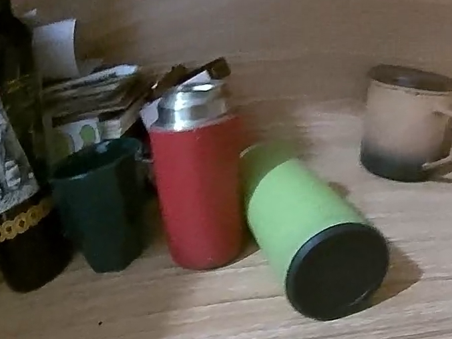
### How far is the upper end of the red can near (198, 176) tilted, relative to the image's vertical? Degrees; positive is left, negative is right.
3

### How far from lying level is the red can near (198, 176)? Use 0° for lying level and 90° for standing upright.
88 degrees

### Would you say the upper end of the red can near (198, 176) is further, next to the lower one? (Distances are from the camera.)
no

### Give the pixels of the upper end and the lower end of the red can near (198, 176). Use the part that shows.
(196, 83) and (207, 269)

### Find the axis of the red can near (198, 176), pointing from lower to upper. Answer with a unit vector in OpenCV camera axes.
x=-0.06, y=-0.94, z=-0.32

